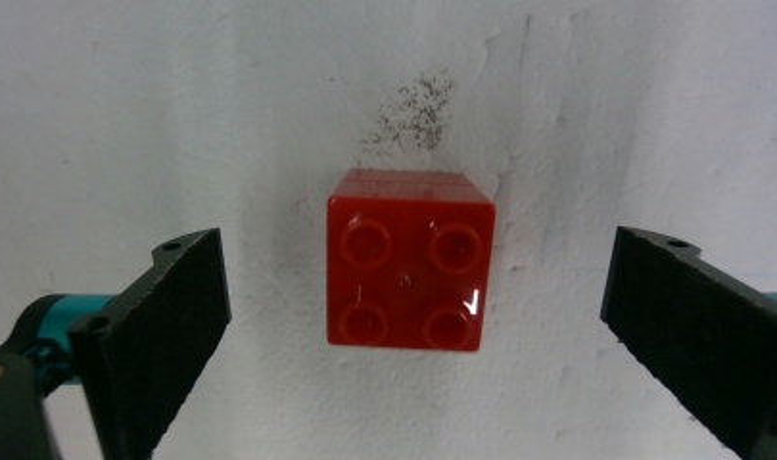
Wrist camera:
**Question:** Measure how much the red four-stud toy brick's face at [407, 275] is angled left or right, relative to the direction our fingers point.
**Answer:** 2° left

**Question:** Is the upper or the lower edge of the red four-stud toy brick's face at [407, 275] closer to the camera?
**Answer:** upper

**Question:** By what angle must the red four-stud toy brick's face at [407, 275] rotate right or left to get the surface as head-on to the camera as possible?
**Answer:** turn it 3° left

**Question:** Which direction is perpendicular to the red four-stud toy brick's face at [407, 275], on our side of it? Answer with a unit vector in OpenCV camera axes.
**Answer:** [0.01, 0.24, -0.97]

